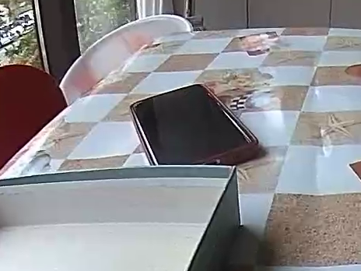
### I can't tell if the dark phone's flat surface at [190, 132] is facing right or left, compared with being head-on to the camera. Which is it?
Left.

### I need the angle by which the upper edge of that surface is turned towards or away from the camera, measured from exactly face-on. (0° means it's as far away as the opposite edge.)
66 deg away from the camera.

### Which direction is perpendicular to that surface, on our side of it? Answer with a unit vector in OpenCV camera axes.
x=-0.18, y=-0.90, z=-0.41

